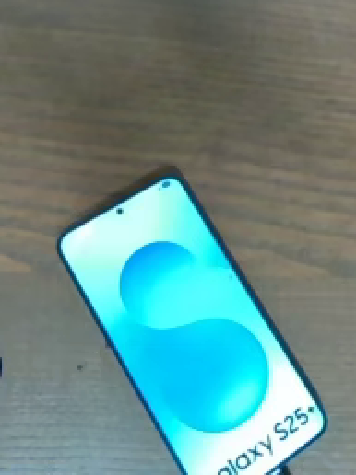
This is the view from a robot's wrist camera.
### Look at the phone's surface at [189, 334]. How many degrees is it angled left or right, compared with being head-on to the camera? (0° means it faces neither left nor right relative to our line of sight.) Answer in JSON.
{"direction": "right", "degrees": 2}

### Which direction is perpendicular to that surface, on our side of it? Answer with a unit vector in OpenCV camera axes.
(0.02, -0.14, -0.99)

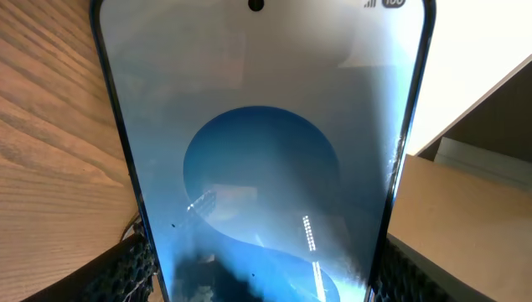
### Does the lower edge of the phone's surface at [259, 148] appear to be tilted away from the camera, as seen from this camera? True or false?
true

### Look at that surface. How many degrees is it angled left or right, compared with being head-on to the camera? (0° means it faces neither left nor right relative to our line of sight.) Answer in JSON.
{"direction": "left", "degrees": 4}

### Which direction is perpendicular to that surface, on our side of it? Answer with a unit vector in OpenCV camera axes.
(-0.05, 0.38, -0.93)

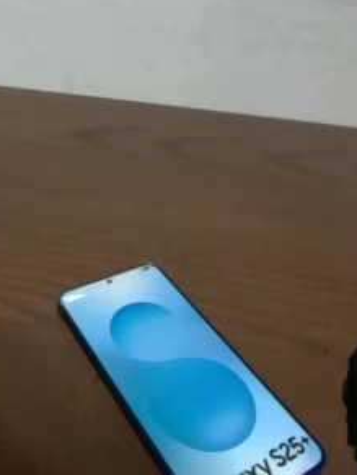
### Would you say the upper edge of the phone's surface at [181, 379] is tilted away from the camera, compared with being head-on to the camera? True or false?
true

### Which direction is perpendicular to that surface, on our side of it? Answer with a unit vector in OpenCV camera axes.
(0.14, -0.78, -0.61)

